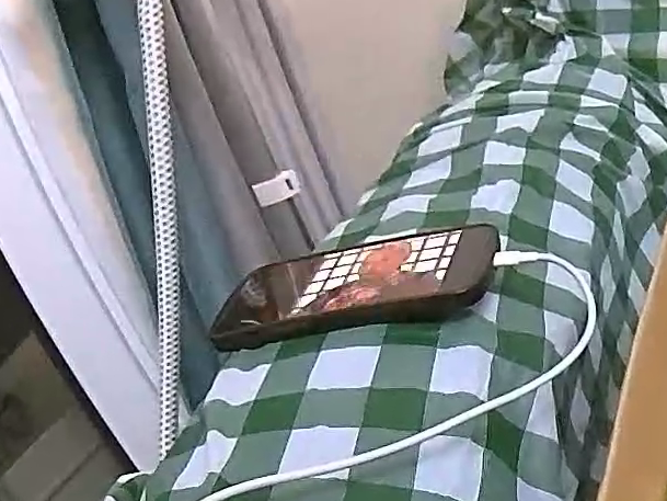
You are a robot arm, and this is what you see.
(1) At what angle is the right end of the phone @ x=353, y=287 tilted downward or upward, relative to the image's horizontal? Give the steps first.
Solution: Ends: right x=501, y=265; left x=207, y=317
Result: 10° upward
